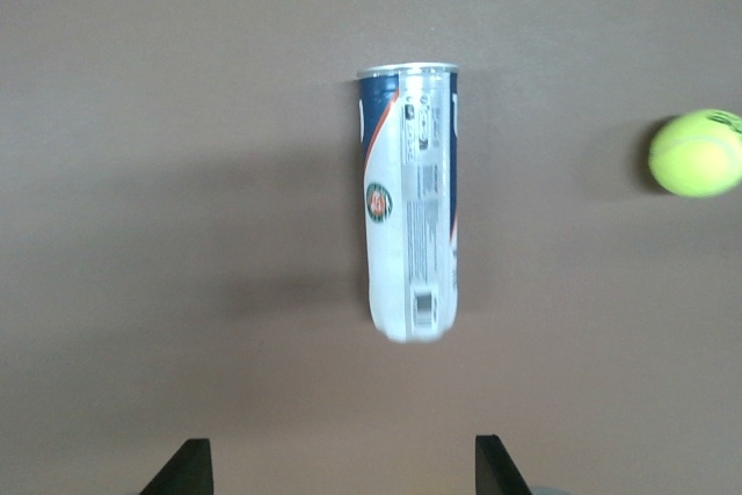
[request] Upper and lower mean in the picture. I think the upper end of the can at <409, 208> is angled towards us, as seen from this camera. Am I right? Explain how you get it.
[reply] Ends: upper <407, 63>; lower <411, 341>
Axis, lower to upper (right, down, forward): [-0.04, -0.96, -0.27]
Result: yep
